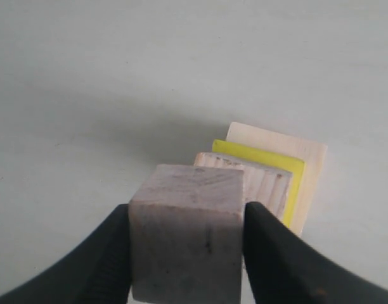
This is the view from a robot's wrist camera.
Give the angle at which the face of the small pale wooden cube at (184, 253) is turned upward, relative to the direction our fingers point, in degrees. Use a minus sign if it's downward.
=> 8
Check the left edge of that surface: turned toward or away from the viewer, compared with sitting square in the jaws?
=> away from the viewer
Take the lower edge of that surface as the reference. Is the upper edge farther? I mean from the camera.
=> no
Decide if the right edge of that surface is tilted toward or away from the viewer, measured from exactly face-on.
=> toward the viewer
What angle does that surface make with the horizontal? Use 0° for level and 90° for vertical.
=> 17 deg
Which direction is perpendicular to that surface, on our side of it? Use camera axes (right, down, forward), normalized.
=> (-0.17, 0.24, -0.96)
